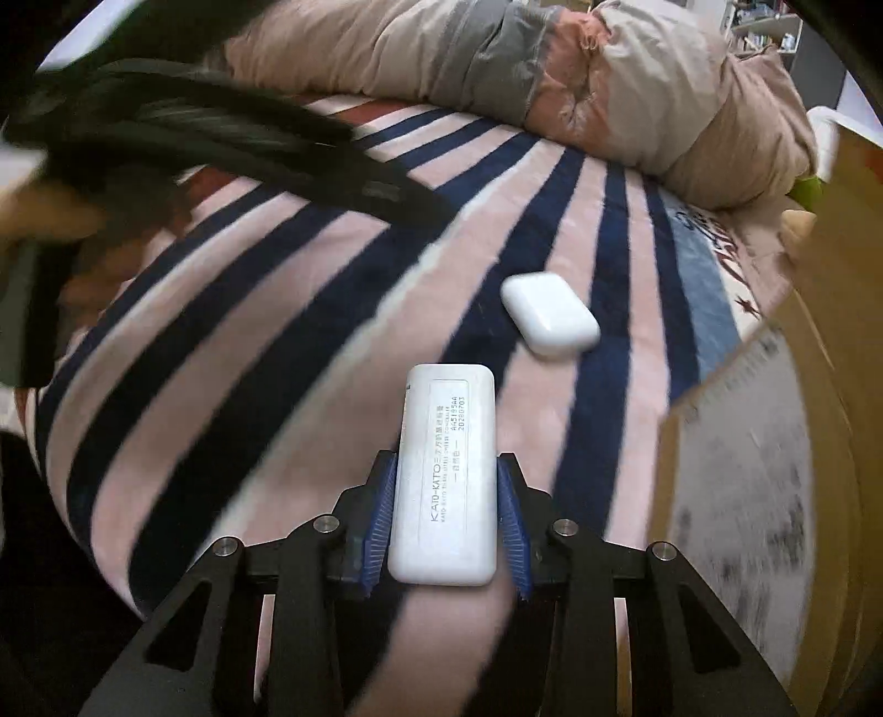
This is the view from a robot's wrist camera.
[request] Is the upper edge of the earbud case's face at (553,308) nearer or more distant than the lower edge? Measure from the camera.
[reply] More distant
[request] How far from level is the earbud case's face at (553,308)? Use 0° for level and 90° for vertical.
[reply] 7°
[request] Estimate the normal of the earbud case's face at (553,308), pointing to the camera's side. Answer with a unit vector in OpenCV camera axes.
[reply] x=0.05, y=-0.62, z=-0.78
